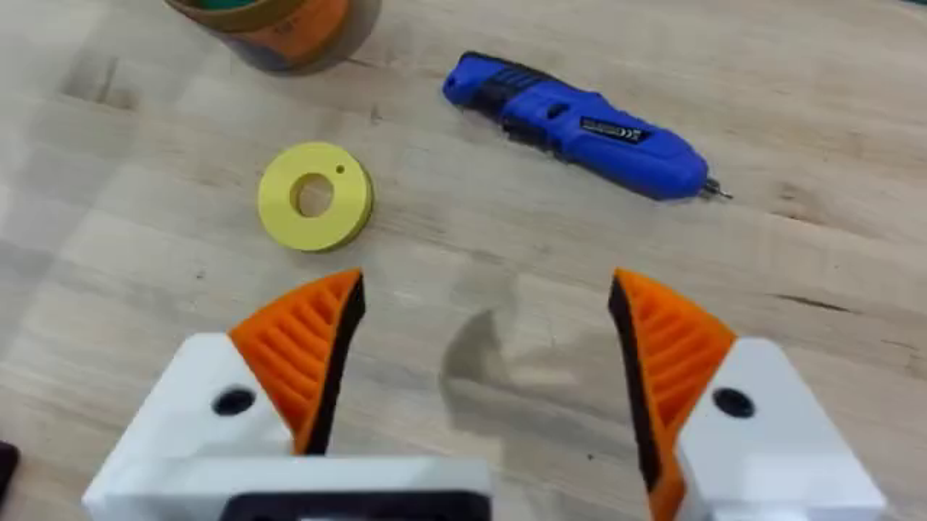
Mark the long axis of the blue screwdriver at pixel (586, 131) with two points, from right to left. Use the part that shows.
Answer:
(730, 197) and (450, 68)
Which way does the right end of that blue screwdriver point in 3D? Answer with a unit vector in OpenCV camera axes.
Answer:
(0.87, 0.46, -0.18)
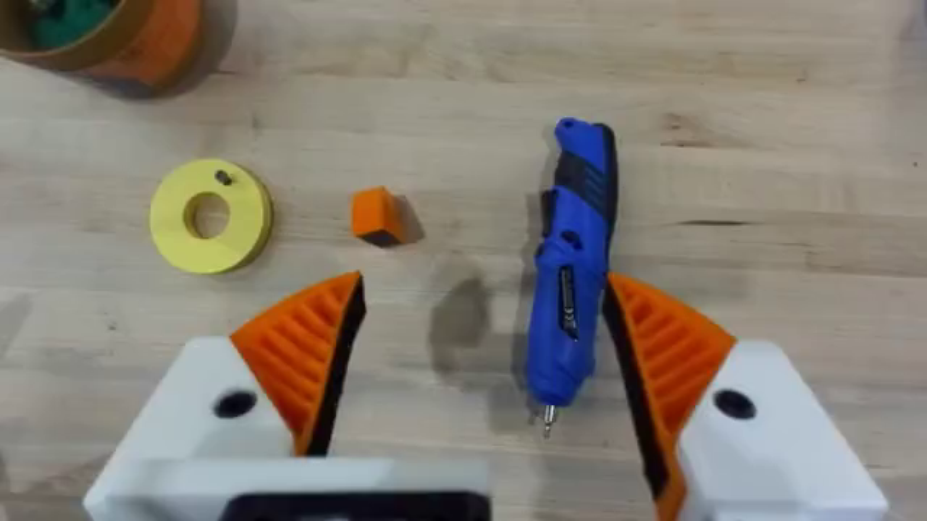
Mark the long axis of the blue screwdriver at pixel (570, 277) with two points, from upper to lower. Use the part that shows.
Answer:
(594, 120) and (546, 436)
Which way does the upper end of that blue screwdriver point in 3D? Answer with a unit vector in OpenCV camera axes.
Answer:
(0.17, -0.98, 0.08)
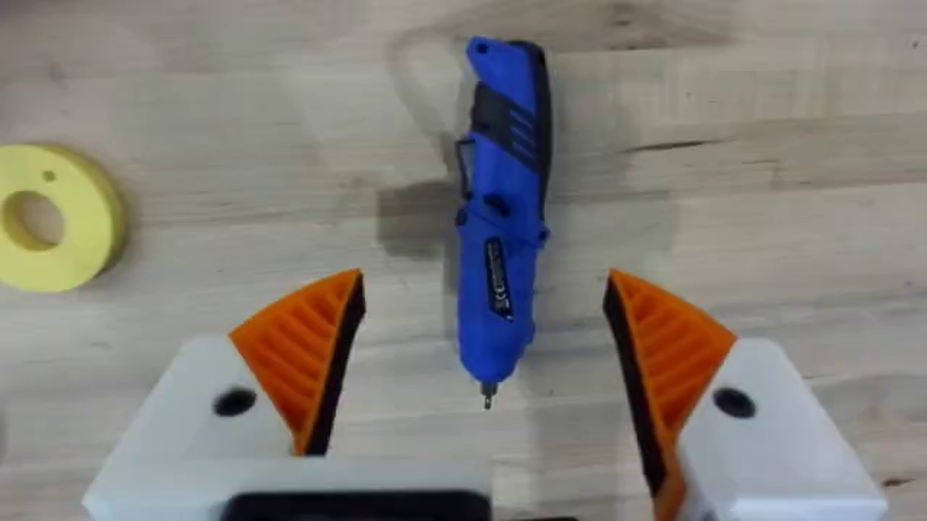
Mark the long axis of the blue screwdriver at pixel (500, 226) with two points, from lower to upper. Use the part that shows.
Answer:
(490, 409) and (511, 38)
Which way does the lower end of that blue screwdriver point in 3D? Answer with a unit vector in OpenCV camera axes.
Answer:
(-0.04, 0.97, 0.25)
